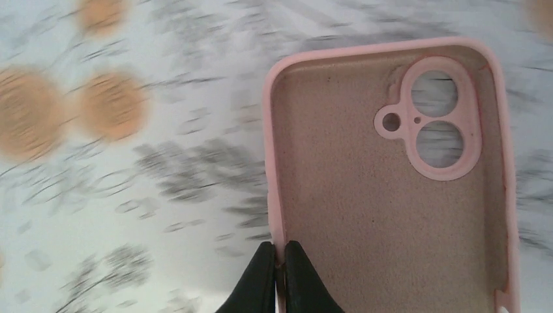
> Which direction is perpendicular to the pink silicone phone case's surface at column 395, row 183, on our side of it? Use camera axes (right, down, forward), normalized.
(-0.08, 0.00, -1.00)
